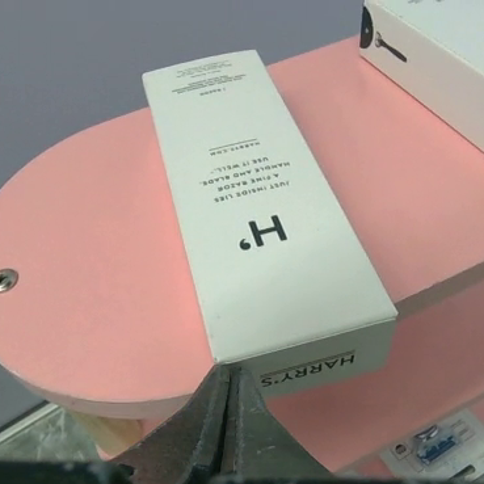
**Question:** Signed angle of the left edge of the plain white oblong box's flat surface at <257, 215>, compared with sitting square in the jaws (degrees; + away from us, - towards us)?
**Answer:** 4

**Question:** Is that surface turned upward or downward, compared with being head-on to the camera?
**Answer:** Upward

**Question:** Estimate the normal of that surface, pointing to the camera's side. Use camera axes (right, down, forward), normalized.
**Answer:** (-0.09, -0.68, -0.72)

